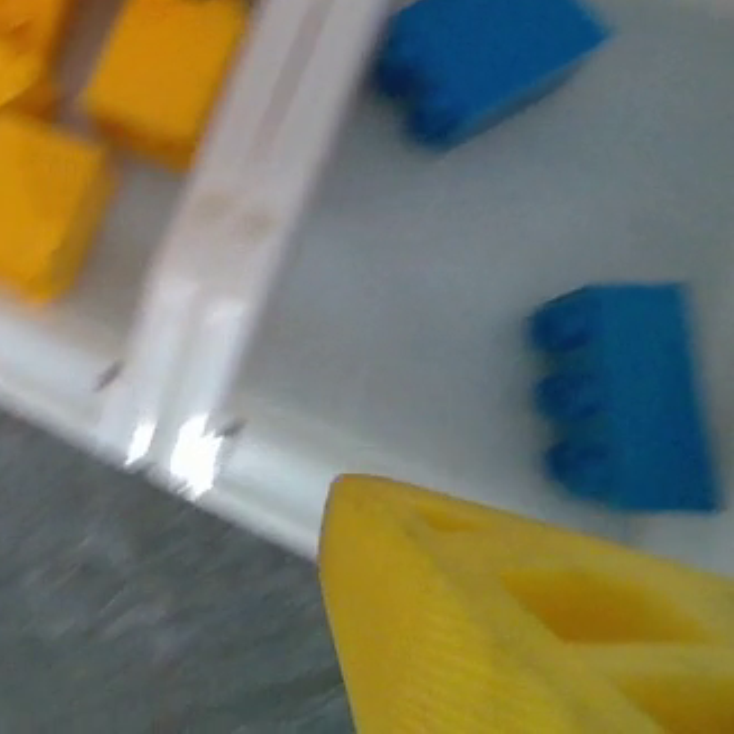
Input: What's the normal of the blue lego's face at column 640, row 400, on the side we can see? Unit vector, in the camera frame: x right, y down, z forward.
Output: [0.11, -0.09, -0.99]
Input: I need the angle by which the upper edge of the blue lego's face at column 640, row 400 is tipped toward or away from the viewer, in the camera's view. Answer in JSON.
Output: {"direction": "away", "degrees": 4}
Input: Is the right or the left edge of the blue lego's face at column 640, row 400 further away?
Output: right
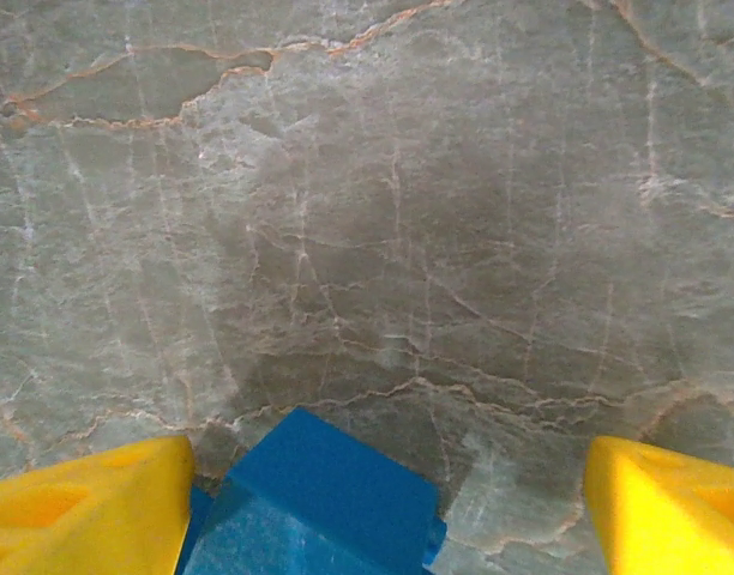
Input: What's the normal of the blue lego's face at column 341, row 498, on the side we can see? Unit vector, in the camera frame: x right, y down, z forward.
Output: [0.42, -0.87, -0.26]
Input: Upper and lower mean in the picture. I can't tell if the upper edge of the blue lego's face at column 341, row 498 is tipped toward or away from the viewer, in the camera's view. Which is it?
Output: away
